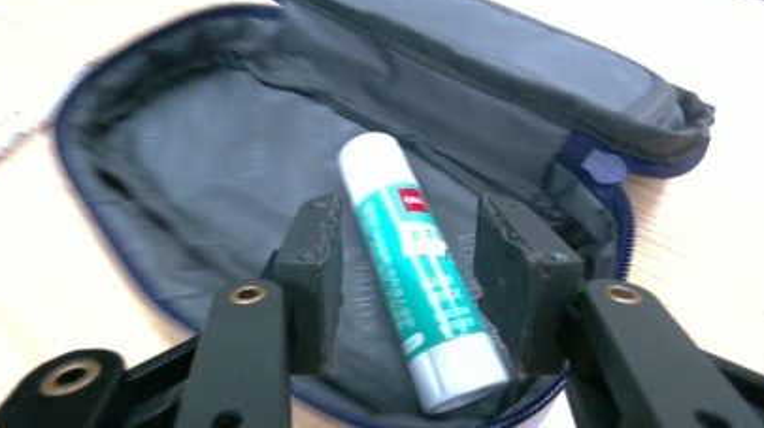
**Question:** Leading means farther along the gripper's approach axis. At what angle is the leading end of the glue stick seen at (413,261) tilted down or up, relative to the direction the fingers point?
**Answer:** up by 41 degrees

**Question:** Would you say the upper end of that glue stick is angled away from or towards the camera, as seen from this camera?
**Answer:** away from the camera

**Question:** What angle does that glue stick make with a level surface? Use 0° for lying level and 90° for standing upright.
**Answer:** 2 degrees

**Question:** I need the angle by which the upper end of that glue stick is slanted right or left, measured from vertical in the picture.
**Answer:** left by 22 degrees

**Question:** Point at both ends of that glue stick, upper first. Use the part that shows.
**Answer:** (362,134) and (469,402)

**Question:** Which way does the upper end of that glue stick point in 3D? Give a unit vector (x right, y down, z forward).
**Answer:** (-0.32, -0.83, 0.46)

